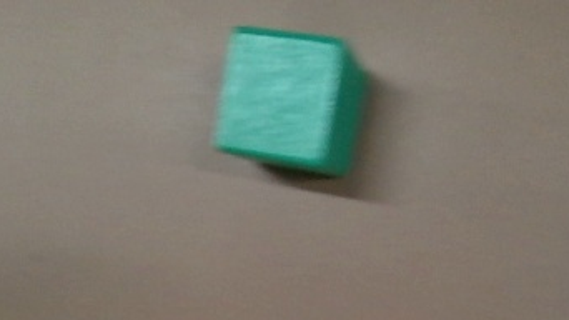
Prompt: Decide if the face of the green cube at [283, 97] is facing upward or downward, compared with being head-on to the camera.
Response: Up.

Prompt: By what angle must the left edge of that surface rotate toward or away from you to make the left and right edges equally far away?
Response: Turn it 17 degrees toward me.

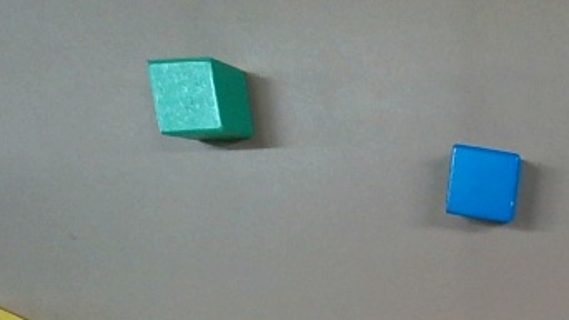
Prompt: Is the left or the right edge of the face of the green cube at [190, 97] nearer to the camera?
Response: Right.

